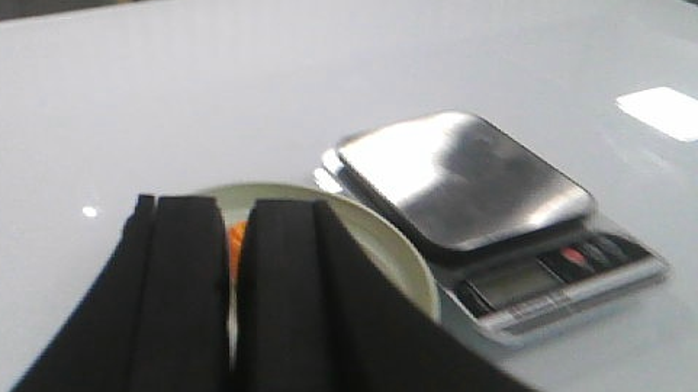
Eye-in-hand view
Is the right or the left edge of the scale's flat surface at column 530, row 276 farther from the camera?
Right.
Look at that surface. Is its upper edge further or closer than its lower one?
Further.
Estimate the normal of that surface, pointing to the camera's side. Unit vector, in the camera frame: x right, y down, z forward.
[0.14, -0.74, -0.66]
